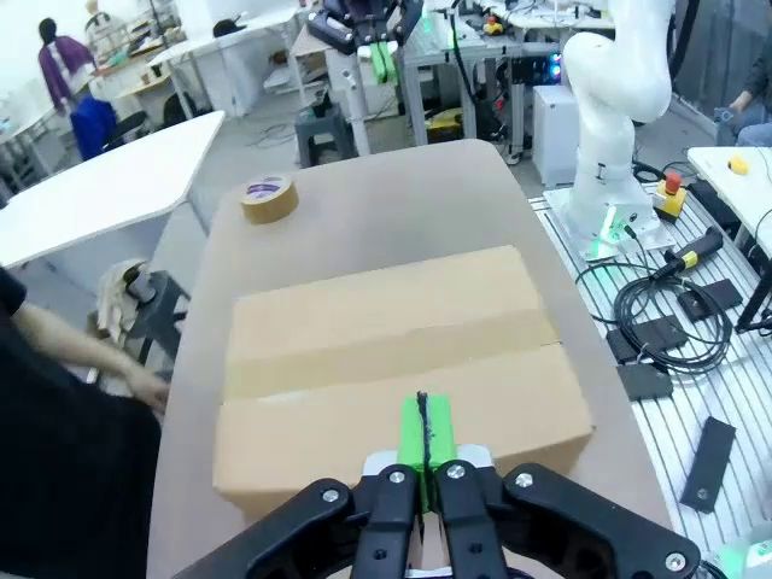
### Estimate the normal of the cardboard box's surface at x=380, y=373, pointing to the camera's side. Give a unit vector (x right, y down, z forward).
[-0.15, -0.65, -0.75]

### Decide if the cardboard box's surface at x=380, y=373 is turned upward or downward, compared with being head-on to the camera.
Up

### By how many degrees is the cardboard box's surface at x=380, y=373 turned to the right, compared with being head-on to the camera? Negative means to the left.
-10

